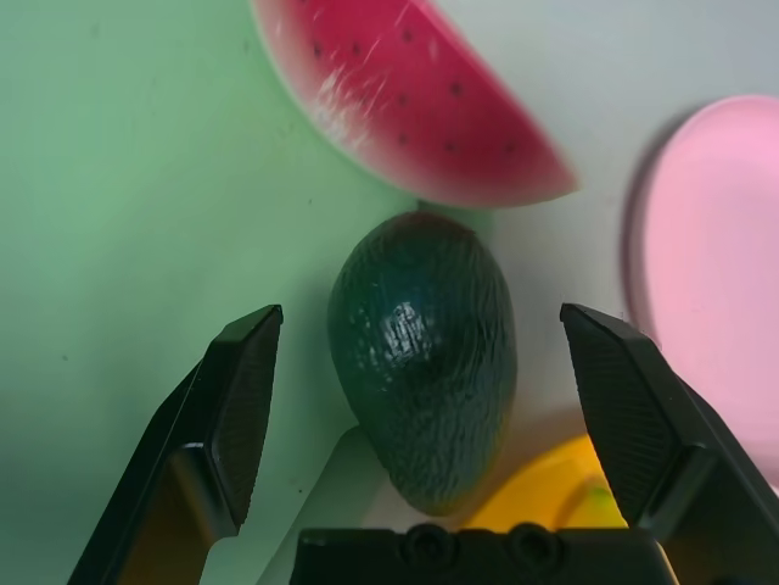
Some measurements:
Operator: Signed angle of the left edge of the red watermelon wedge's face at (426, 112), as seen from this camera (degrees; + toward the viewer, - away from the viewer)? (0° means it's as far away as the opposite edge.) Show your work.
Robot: Normal (right, down, forward): [-0.29, 0.60, -0.74]
Result: -14
